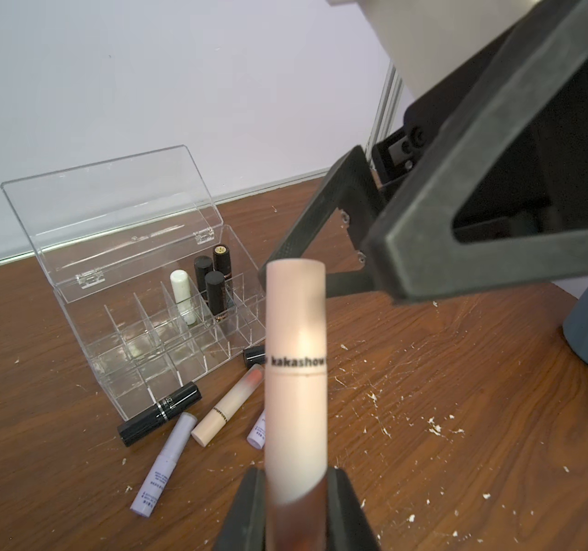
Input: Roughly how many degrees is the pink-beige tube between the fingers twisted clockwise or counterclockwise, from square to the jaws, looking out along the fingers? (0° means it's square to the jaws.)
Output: 0 deg
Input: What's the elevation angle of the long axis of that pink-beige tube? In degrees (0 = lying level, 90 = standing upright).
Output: 40 deg
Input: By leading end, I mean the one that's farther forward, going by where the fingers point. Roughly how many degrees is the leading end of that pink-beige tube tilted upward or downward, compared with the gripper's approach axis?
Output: 60 deg upward
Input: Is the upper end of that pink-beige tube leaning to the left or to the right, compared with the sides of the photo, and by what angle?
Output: 0 deg
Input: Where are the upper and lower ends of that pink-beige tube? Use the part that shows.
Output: (295, 258) and (296, 550)
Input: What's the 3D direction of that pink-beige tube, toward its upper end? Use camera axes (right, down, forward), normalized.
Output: x=0.00, y=-0.99, z=0.12
